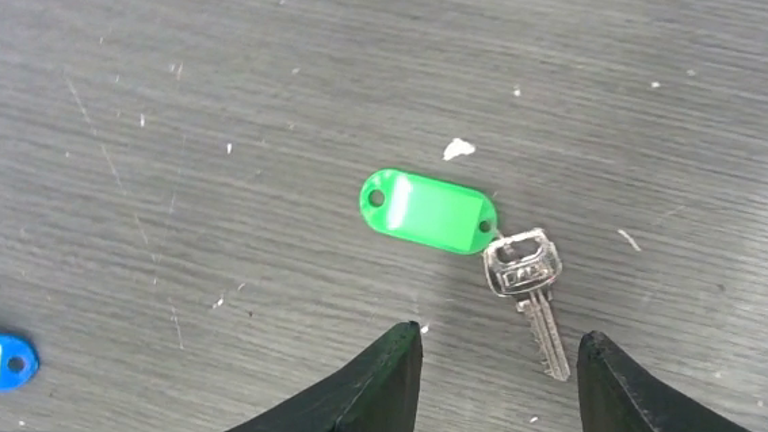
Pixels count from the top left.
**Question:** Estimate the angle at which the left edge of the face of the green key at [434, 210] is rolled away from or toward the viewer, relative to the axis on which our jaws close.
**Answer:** away by 7 deg

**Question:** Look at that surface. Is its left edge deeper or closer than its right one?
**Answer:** deeper

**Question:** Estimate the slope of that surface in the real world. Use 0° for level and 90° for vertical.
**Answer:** 1 deg

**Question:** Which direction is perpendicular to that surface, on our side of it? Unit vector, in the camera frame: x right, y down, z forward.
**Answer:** [-0.32, -0.02, -0.95]

